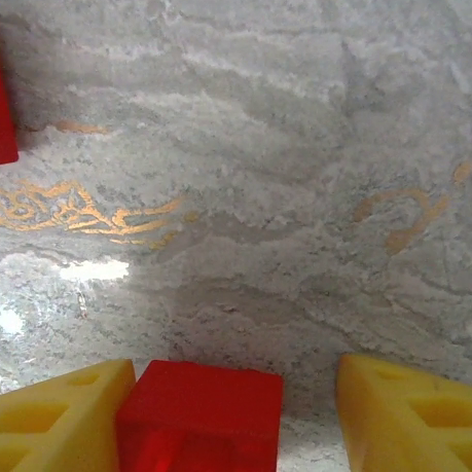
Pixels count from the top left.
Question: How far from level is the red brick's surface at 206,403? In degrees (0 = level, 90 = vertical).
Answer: 90 degrees

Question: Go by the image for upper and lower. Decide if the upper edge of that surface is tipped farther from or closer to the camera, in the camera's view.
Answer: Farther

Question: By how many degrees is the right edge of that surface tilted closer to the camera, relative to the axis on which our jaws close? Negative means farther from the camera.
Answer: -2

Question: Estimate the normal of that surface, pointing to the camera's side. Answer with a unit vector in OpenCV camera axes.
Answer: [0.02, -0.96, -0.29]

